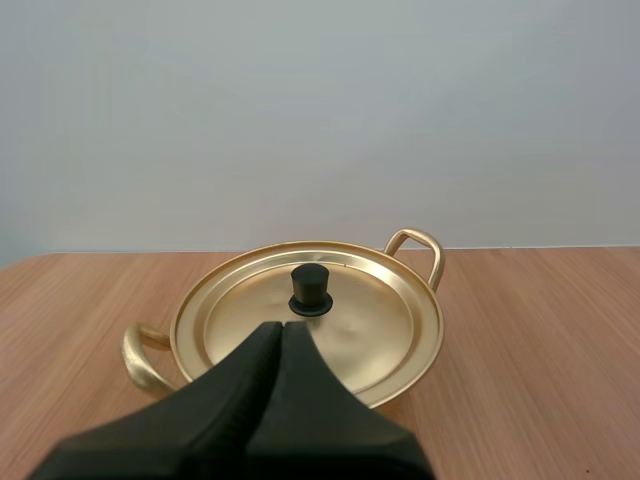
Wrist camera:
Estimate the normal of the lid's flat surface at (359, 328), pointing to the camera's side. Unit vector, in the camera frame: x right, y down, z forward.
[0.00, -0.91, -0.41]

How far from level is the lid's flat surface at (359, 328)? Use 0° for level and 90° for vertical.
5 deg.

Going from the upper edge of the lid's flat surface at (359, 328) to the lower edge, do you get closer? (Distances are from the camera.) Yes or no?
Yes.

